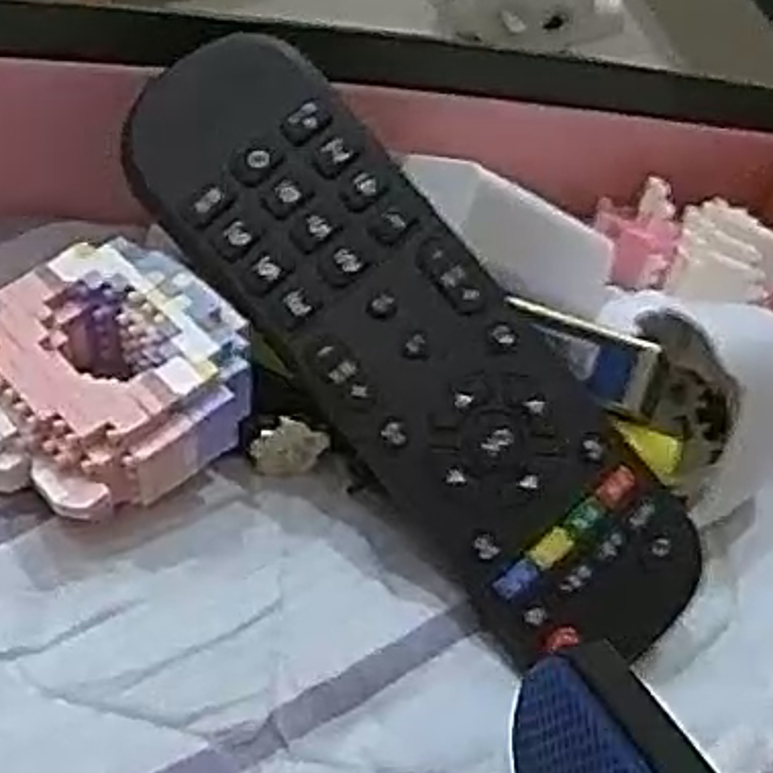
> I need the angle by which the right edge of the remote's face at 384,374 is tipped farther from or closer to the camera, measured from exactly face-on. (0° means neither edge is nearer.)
Farther from the camera by 7°
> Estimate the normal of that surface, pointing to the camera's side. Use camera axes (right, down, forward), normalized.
x=0.13, y=-0.08, z=-0.99
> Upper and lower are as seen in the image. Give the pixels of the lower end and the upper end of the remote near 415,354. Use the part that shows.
642,652 and 171,65
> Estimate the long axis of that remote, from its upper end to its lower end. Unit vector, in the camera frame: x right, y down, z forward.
x=0.63, y=0.77, z=0.02
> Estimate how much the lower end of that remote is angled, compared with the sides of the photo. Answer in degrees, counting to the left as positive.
-39
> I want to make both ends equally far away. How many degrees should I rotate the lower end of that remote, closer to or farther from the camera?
Turn it closer to the camera by 1°
